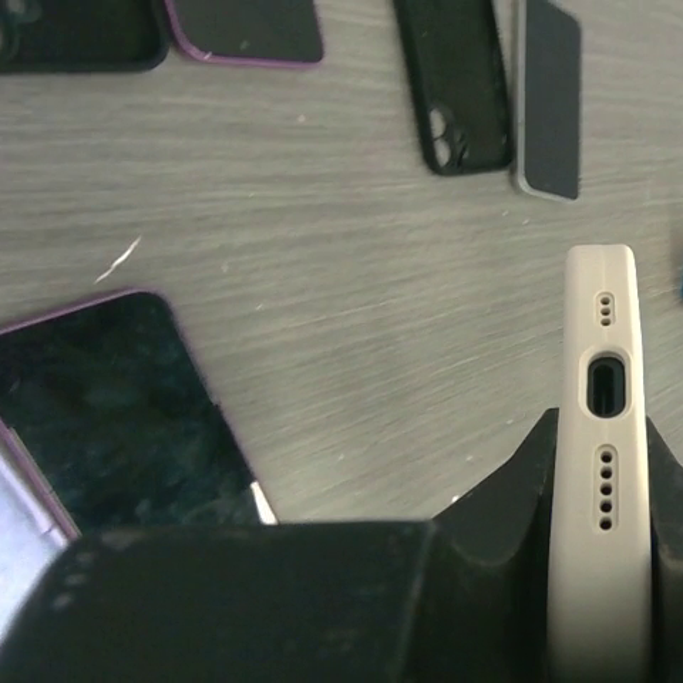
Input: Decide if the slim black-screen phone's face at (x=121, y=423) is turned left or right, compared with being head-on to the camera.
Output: Right.
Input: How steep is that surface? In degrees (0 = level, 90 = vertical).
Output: 2°.
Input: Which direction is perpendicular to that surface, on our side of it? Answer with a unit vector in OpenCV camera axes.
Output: (0.50, 0.05, -0.86)
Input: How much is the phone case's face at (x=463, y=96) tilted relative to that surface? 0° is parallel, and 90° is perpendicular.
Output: 2°.
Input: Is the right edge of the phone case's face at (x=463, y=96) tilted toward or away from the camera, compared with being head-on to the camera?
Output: Away.
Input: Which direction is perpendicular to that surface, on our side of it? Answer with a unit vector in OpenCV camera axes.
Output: (0.51, 0.09, -0.85)
